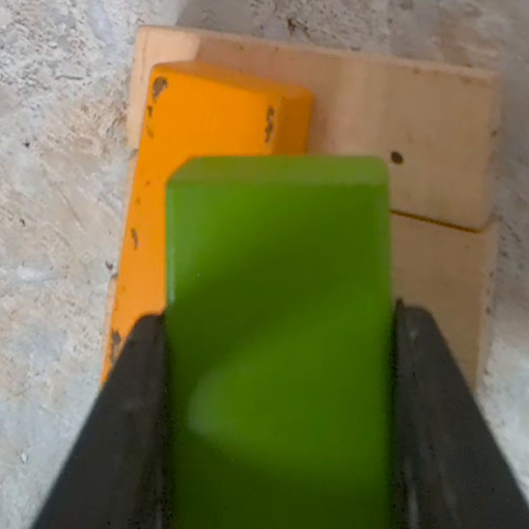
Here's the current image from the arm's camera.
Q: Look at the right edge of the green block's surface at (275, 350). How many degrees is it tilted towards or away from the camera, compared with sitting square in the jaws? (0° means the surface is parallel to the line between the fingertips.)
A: Towards by 4 degrees.
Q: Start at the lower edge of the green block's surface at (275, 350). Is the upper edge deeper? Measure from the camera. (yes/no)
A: No.
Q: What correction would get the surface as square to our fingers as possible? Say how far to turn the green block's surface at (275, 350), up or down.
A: Turn it down by 35 degrees.
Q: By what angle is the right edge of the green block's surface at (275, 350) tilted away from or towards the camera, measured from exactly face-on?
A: Towards by 5 degrees.
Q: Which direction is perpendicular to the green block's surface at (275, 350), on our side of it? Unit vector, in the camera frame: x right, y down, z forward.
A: [-0.09, 0.25, -0.96]
